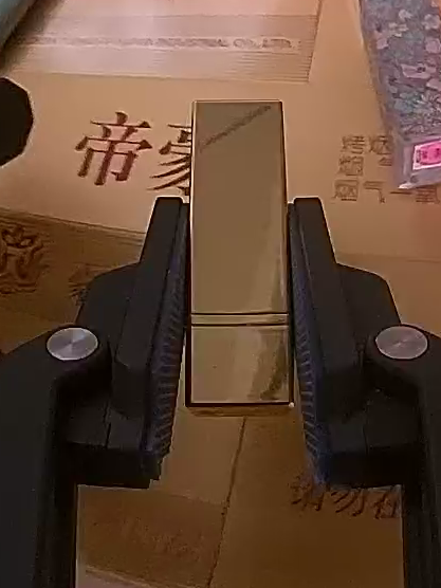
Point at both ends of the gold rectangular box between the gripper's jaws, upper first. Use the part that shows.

(240,101) and (234,412)

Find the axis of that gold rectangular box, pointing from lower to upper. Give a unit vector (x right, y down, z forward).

x=0.03, y=-0.99, z=0.16

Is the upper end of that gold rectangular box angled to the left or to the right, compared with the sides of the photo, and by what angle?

right by 1°

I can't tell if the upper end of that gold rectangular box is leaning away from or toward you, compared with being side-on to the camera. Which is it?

away

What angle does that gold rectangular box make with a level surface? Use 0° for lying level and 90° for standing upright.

8°

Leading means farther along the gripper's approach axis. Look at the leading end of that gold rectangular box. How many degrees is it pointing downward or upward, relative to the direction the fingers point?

up by 44°

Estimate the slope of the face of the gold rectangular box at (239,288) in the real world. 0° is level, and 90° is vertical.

12°

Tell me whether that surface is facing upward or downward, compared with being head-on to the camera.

up

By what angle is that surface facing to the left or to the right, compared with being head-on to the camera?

left by 5°

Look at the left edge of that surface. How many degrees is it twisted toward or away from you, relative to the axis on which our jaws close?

away by 4°

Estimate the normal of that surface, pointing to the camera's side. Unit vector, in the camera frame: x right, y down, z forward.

x=-0.10, y=-0.16, z=-0.98

